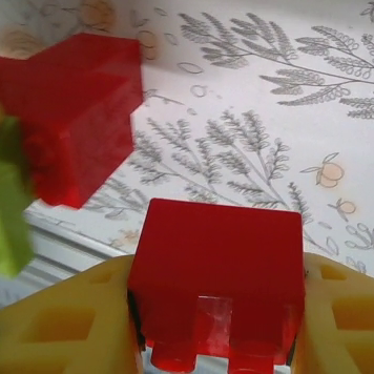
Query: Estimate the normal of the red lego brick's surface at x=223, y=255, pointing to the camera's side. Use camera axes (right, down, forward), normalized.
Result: (-0.06, -0.60, -0.80)
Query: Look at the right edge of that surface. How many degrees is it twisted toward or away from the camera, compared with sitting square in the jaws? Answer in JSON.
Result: {"direction": "none", "degrees": 0}
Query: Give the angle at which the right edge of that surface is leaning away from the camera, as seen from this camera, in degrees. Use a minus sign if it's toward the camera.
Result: 0
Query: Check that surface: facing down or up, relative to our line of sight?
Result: Up
